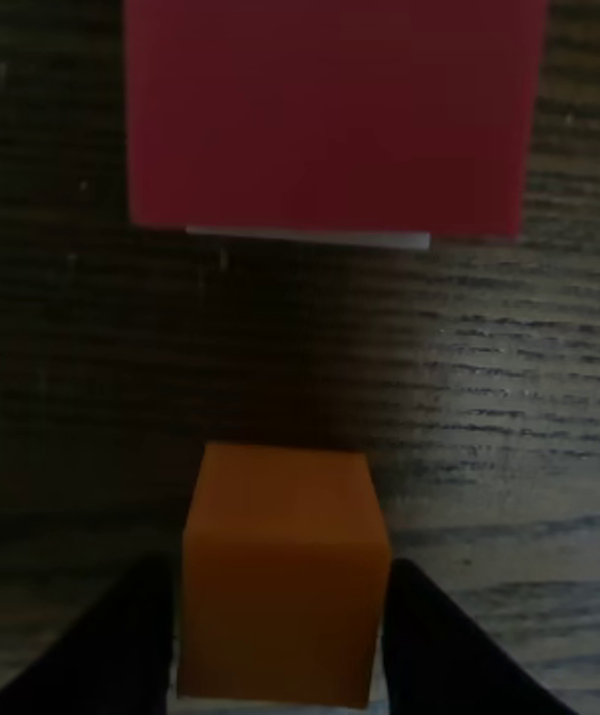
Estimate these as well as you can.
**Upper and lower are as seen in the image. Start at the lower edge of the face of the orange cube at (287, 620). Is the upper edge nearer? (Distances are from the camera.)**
yes

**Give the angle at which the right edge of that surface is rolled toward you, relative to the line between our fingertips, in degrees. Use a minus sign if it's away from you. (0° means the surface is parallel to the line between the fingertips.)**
-4

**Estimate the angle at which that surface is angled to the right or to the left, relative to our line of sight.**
2 degrees to the right

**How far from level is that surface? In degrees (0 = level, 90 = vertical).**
4 degrees

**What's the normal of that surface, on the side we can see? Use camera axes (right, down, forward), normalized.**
(0.04, 0.21, -0.98)

